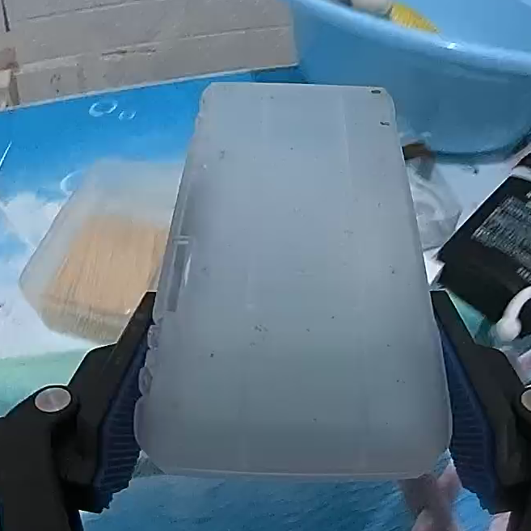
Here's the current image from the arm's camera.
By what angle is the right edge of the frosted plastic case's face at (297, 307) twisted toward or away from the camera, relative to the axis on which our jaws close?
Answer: away by 1°
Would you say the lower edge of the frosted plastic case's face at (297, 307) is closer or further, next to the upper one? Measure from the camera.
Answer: closer
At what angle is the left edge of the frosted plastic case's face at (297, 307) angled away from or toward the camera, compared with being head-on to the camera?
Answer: toward by 3°
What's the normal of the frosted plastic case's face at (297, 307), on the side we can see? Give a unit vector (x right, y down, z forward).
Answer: [-0.01, -0.49, -0.87]
